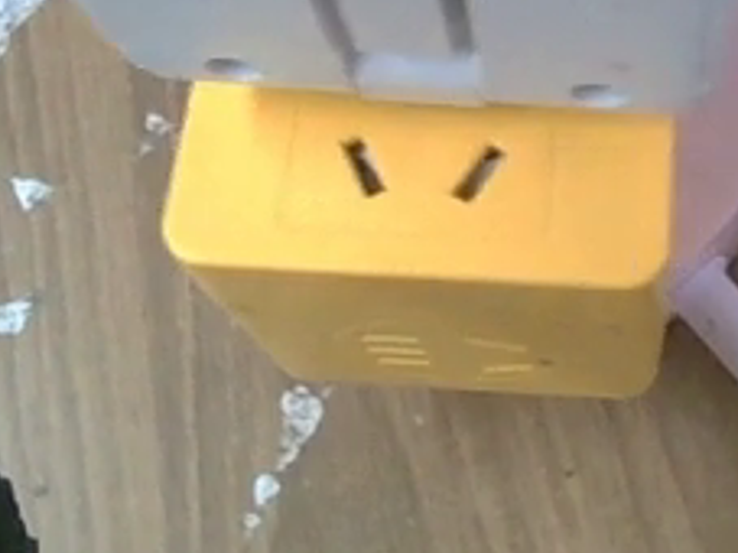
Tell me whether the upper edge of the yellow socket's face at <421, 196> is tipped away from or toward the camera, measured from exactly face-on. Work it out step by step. Normal (right, down, forward): x=-0.19, y=-0.22, z=-0.96
Result: away
